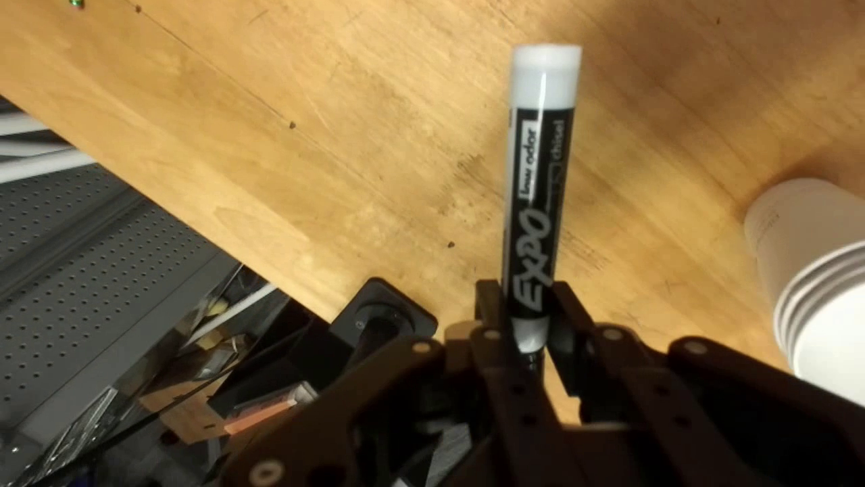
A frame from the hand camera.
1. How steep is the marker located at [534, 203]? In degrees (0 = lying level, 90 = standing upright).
4 degrees
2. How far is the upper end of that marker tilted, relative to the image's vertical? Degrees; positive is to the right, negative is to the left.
4
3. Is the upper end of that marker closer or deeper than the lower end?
closer
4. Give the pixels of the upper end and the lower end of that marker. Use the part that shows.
[546, 44] and [522, 353]
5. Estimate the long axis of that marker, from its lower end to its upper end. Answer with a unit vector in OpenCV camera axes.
(-0.01, -0.91, -0.41)
